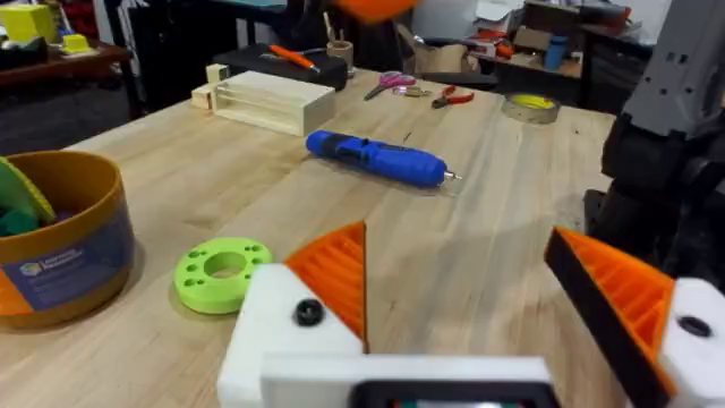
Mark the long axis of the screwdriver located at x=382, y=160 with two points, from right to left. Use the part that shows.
x=459, y=180 and x=305, y=139
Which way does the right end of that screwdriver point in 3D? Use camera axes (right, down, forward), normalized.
[0.89, 0.28, -0.36]
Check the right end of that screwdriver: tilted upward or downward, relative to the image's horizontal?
down
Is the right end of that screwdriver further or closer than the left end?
closer
